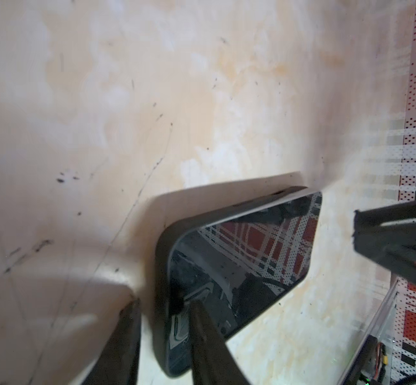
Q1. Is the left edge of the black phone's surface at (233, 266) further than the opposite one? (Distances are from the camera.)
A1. nope

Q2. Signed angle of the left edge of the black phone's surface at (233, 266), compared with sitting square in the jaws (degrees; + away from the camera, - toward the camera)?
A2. -34

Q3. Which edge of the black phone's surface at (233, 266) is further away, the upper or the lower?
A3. the lower edge

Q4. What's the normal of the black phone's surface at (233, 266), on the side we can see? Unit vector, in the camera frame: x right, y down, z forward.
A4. (0.71, 0.15, -0.69)

